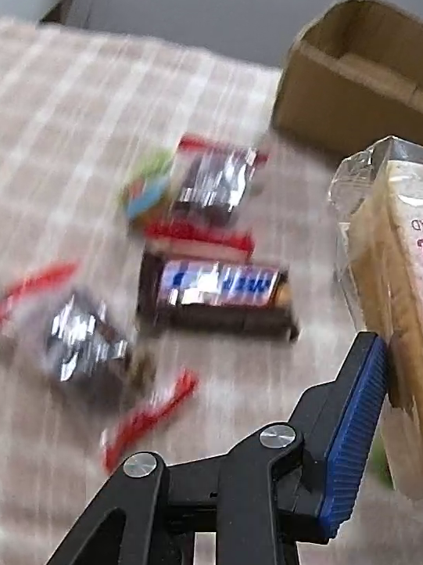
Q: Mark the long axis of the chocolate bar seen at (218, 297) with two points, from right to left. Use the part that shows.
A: (299, 302) and (138, 290)
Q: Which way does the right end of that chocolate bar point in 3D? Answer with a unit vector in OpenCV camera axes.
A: [1.00, 0.07, 0.03]
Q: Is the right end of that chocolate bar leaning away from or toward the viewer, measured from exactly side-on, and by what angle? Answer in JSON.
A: {"direction": "away", "degrees": 3}
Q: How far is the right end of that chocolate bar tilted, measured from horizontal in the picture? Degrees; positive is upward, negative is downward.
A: -4
